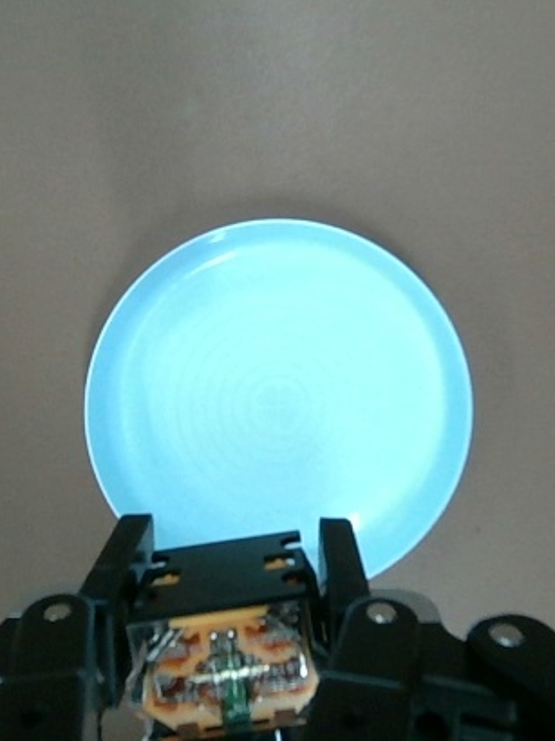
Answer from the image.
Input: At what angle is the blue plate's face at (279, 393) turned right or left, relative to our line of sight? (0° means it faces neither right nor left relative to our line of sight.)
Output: 2 deg right
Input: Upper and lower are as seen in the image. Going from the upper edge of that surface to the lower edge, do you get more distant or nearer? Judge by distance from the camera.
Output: more distant
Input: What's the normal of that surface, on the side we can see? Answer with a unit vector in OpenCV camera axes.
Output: (0.02, 0.15, -0.99)
